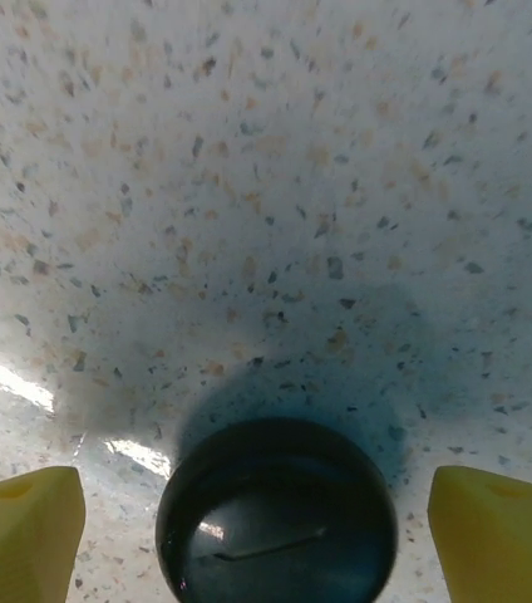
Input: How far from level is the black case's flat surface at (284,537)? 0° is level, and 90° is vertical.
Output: 4°
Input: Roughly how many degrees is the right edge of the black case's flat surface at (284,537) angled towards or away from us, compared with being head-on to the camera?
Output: away by 4°
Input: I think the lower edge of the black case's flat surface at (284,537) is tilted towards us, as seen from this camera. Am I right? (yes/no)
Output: no
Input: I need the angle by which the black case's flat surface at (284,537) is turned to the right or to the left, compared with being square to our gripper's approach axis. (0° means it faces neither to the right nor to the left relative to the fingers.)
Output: 0°
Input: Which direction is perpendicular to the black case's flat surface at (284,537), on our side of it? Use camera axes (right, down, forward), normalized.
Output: x=0.03, y=0.18, z=-0.98
